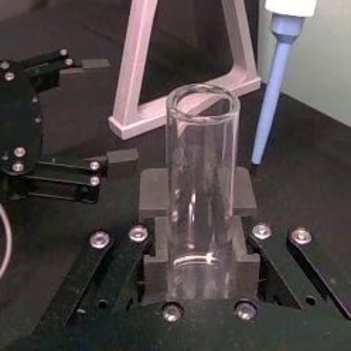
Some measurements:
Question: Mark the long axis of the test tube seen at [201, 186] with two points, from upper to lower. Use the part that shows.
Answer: [199, 84] and [204, 299]

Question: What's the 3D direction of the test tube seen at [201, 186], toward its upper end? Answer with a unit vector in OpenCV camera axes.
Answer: x=-0.02, y=-0.90, z=-0.43

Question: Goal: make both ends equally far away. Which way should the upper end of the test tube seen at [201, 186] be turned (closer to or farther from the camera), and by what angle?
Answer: Turn it 27° farther from the camera

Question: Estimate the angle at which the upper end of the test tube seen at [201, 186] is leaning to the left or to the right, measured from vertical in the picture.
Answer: 1° left

